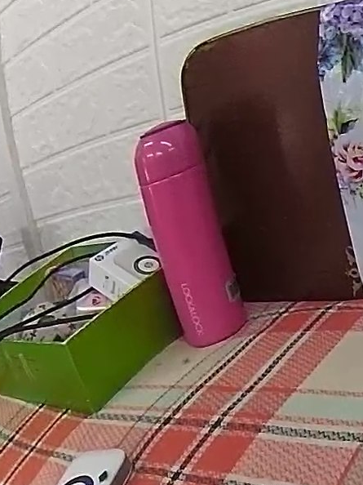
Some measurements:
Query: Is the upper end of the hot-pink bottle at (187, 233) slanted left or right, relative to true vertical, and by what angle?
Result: right by 3°
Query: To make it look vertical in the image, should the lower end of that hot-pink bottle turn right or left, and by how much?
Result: turn it left by 14°
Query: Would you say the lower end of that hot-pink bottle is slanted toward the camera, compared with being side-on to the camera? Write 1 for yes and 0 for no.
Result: 0
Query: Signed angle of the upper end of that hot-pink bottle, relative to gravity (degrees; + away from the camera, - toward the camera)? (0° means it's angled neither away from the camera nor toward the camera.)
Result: 5
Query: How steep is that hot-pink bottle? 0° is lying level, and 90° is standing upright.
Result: 84°
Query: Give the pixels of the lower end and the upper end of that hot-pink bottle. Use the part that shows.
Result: (218, 342) and (164, 122)
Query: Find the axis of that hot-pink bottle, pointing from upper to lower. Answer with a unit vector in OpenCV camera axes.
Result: (0.31, 0.93, 0.18)
